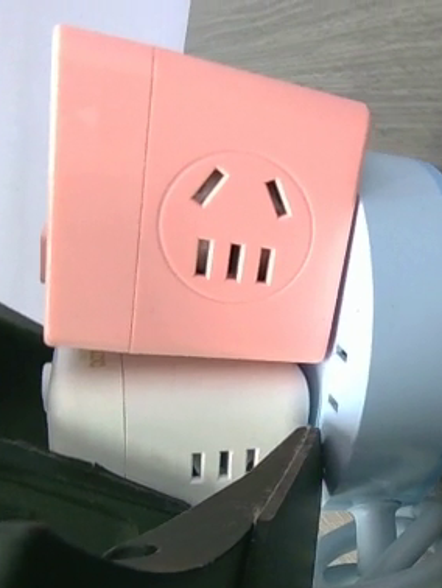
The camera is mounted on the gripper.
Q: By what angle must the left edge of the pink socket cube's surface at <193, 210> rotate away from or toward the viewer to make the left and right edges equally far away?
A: turn it 7 degrees away from the viewer
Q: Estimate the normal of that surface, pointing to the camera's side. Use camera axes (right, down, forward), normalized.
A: x=0.16, y=0.26, z=-0.95
